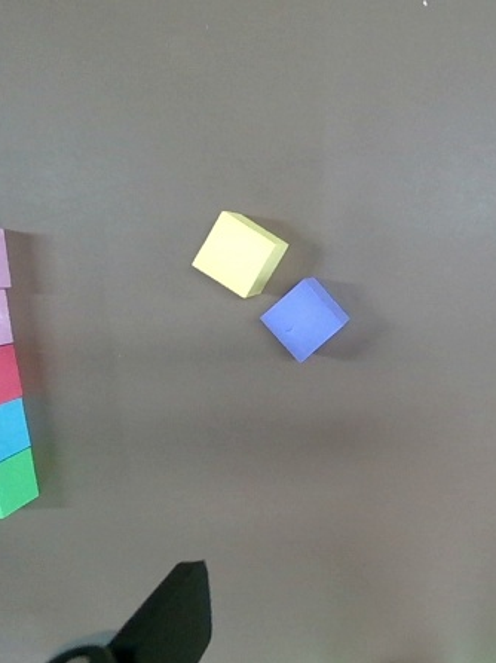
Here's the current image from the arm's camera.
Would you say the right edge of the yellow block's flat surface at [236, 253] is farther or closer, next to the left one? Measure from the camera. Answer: closer
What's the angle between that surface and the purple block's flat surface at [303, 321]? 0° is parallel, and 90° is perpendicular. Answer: 1 degree
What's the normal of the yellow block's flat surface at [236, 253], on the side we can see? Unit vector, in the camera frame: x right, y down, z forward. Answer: x=-0.28, y=0.15, z=-0.95
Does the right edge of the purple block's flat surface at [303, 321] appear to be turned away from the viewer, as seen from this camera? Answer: nope
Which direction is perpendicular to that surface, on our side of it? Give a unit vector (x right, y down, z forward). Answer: x=-0.28, y=0.13, z=-0.95
